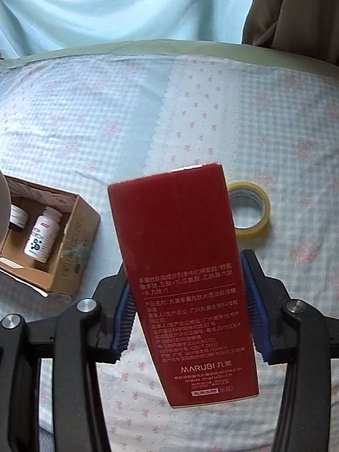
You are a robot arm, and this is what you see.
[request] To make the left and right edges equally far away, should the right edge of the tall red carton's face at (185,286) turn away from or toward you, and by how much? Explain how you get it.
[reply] Normal (right, down, forward): x=-0.13, y=0.12, z=-0.98
Result: turn it 4 degrees away from me
